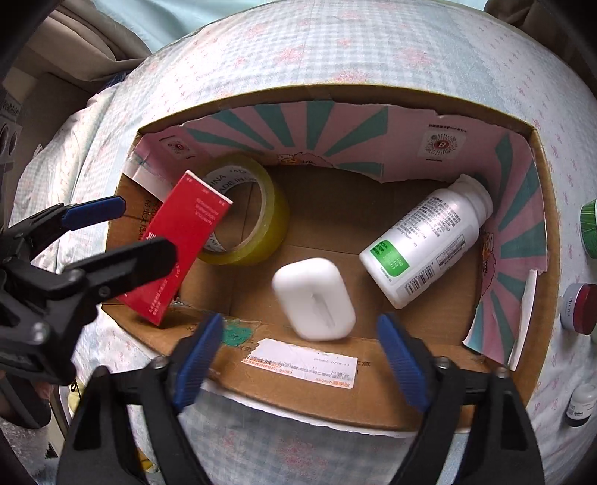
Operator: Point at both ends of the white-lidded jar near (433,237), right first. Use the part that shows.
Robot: (482,185) and (378,286)
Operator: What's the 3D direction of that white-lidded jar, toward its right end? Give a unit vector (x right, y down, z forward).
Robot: x=0.76, y=-0.64, z=-0.09
